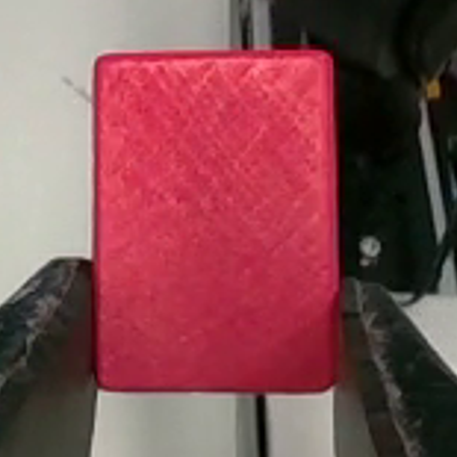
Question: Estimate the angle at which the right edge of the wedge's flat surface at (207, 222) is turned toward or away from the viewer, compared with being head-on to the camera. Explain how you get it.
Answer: Normal (right, down, forward): (-0.04, -0.11, -0.99)
Result: 3 degrees toward.

